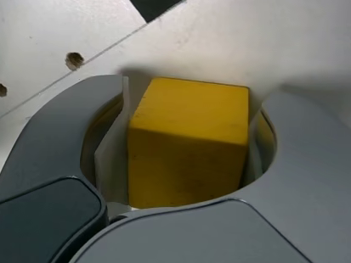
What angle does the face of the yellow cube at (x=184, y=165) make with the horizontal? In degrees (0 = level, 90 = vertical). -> 8 degrees
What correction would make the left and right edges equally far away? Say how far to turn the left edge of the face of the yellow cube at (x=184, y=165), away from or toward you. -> turn it 10 degrees toward me
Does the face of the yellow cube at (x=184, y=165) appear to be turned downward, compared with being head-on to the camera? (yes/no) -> yes
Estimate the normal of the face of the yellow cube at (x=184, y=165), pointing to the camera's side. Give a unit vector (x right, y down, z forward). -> (-0.17, 0.44, -0.88)
